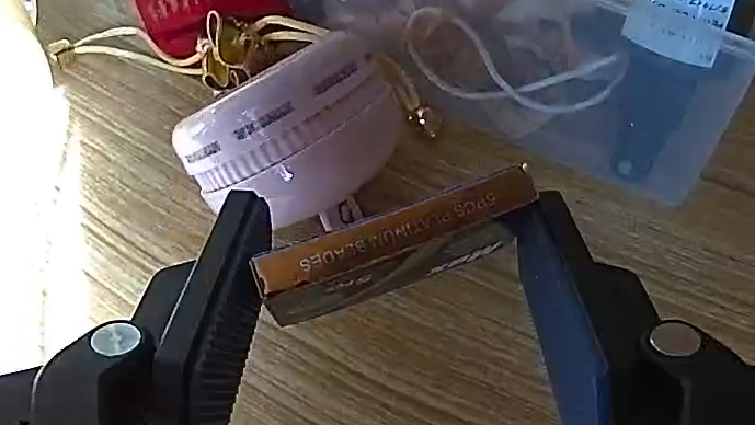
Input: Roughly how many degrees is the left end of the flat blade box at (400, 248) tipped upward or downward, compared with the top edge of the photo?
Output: Downward by 21 degrees
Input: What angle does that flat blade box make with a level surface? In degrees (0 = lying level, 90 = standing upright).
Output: 0 degrees
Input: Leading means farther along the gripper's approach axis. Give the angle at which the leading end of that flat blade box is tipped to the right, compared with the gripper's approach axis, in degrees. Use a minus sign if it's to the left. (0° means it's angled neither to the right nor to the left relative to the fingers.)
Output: 70
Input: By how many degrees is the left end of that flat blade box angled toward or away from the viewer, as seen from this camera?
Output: Toward the viewer by 11 degrees
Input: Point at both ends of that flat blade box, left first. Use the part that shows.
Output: (260, 300) and (538, 190)
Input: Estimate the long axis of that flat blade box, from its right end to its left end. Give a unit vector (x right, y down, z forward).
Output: x=-0.92, y=0.35, z=-0.16
